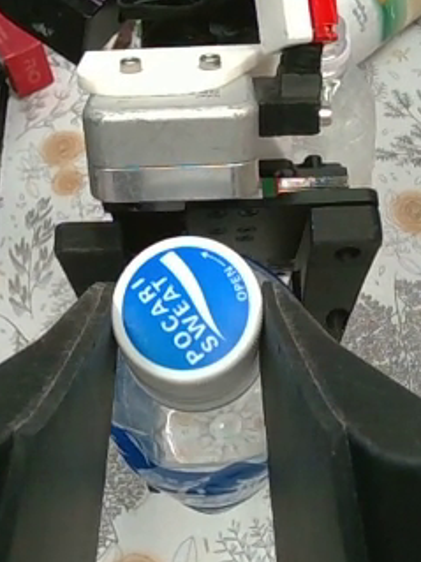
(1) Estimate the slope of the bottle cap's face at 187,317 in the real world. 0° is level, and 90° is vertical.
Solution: 14 degrees
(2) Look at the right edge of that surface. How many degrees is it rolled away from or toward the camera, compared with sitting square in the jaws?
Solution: toward the camera by 2 degrees
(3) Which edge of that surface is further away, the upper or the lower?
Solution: the upper edge
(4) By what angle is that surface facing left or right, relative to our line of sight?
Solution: left by 3 degrees
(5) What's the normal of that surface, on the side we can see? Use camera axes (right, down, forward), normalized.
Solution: [-0.02, -0.29, -0.96]
